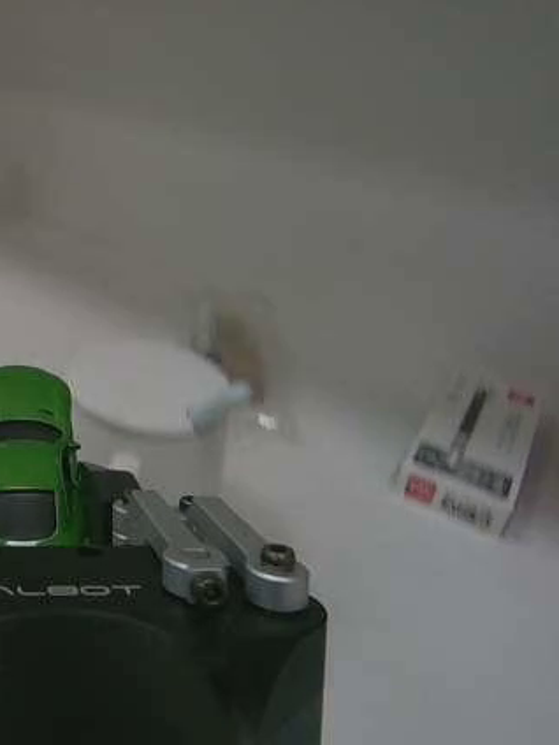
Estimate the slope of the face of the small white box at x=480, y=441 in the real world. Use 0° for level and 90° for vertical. 0 deg
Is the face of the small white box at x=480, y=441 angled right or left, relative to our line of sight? Right
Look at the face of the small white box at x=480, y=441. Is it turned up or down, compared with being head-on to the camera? Up
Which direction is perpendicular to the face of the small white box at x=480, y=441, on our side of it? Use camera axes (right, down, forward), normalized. [0.22, -0.84, -0.50]
